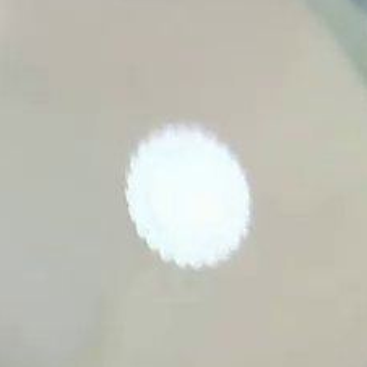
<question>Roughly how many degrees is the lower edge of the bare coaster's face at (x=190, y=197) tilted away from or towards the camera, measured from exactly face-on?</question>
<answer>12 deg towards the camera.</answer>
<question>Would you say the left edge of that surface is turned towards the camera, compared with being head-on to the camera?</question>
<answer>Yes.</answer>
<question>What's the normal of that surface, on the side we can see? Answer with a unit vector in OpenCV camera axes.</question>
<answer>(0.36, -0.21, -0.91)</answer>
